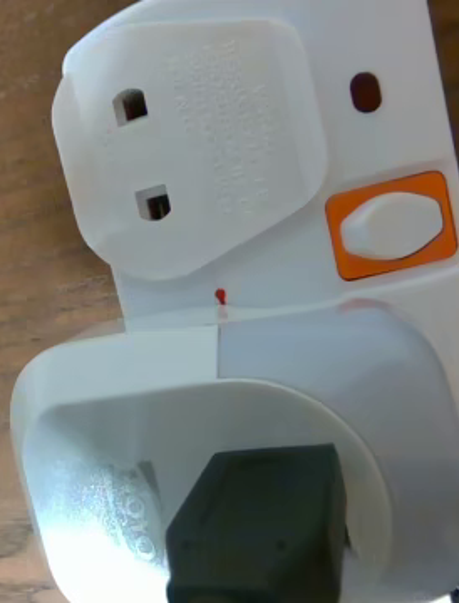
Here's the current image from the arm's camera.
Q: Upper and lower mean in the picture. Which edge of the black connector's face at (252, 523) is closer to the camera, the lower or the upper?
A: The lower edge.
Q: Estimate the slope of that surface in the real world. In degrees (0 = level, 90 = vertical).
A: 88°.
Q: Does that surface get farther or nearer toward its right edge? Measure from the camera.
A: Nearer.
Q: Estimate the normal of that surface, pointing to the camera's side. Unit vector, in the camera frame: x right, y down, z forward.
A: (-0.19, -0.98, -0.11)
